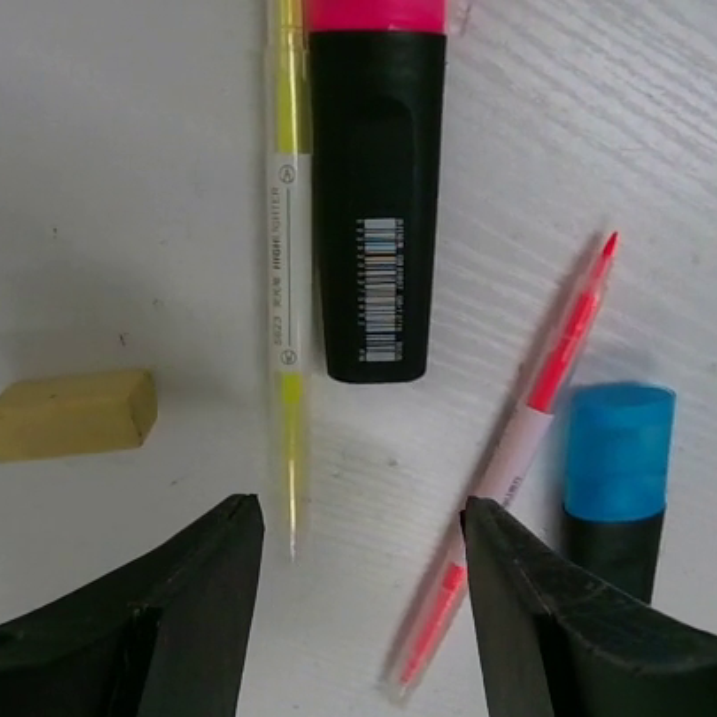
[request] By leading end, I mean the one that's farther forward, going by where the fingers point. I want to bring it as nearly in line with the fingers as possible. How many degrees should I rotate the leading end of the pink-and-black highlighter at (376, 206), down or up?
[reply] turn it 65 degrees down
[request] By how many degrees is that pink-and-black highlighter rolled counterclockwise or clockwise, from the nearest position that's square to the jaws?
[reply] 1 degree clockwise
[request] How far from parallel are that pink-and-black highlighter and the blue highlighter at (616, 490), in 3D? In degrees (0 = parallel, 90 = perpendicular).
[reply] 7 degrees
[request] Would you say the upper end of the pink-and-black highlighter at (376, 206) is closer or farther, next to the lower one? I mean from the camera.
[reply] closer
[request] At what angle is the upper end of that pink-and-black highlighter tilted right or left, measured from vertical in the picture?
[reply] 0 degrees
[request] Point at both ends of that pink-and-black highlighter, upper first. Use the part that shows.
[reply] (376, 0) and (377, 383)
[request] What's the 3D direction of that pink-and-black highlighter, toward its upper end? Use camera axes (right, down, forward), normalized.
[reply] [-0.01, -0.94, -0.34]
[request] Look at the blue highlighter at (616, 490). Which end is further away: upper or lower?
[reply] lower
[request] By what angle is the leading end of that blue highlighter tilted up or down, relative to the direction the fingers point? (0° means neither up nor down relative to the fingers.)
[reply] 61 degrees up
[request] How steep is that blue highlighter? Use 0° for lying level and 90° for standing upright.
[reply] 1 degree
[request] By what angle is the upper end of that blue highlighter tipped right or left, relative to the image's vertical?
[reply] 1 degree right
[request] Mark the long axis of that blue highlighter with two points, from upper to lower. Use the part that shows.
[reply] (618, 383) and (613, 600)
